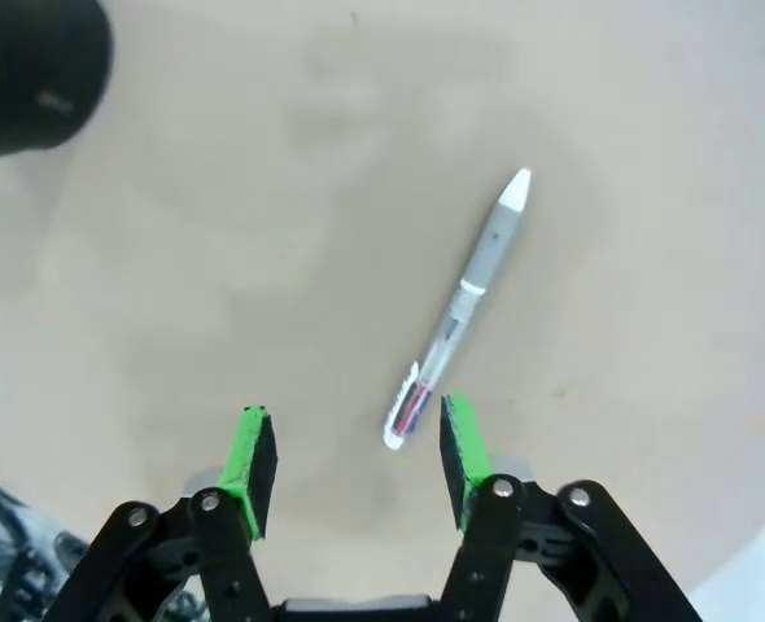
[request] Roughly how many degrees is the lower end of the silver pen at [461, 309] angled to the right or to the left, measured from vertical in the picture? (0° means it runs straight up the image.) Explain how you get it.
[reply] Ends: lower [387, 446]; upper [529, 170]
Result: Left by 27°
